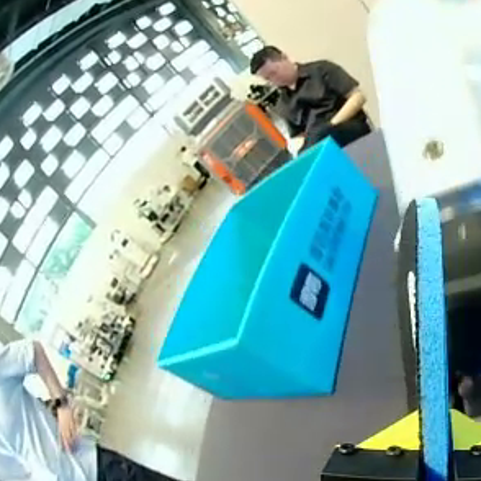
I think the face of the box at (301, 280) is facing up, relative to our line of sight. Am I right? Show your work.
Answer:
Normal (right, down, forward): x=0.53, y=-0.32, z=-0.79
Result: Yes.
